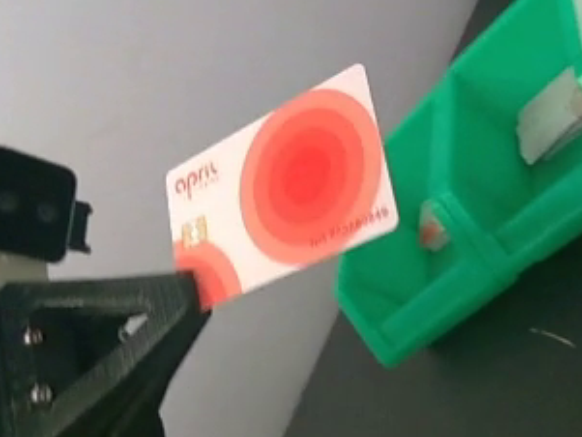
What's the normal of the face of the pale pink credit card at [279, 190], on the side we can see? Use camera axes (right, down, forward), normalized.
x=-0.60, y=-0.20, z=-0.78
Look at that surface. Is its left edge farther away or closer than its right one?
farther away
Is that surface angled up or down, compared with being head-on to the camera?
up
